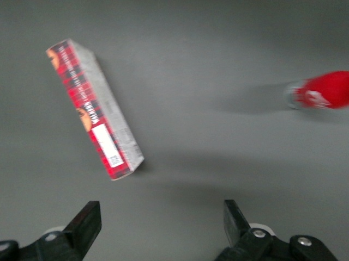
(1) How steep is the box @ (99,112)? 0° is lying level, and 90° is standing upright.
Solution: 1 degree
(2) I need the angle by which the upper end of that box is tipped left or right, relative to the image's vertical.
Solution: left by 26 degrees
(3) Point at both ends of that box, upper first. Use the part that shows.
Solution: (64,40) and (129,173)
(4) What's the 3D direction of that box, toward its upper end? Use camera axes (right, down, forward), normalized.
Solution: (-0.42, -0.91, -0.06)
